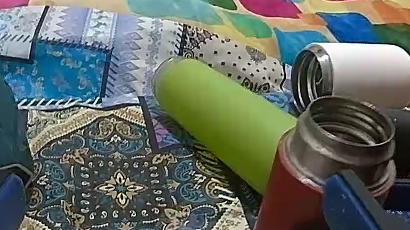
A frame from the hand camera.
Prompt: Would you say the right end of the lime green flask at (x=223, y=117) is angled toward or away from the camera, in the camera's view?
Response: Toward

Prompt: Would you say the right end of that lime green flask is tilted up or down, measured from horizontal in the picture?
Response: Down

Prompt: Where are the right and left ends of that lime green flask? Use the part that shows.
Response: (x=285, y=167) and (x=160, y=66)

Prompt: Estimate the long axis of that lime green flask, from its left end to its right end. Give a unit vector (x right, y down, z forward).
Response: (0.58, 0.49, -0.65)

